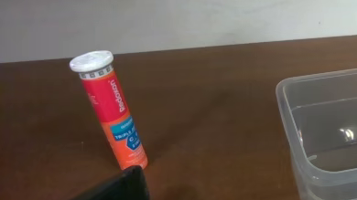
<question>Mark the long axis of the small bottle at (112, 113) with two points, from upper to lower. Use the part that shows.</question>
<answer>(88, 53) and (137, 171)</answer>
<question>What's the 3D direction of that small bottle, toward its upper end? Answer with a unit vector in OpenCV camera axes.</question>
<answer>x=-0.19, y=-0.79, z=-0.58</answer>
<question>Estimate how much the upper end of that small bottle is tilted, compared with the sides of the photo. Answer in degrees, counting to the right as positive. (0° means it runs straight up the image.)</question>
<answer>-22</answer>
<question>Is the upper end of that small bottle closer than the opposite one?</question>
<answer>yes</answer>
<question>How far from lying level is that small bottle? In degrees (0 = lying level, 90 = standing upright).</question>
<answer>86°</answer>
